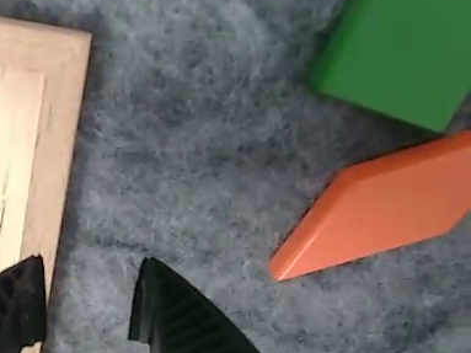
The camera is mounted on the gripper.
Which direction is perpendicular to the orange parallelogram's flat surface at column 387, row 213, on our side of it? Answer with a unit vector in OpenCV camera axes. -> x=0.26, y=0.45, z=-0.86
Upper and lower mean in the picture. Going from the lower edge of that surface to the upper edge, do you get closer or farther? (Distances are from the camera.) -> Closer
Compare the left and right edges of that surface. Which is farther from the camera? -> Right
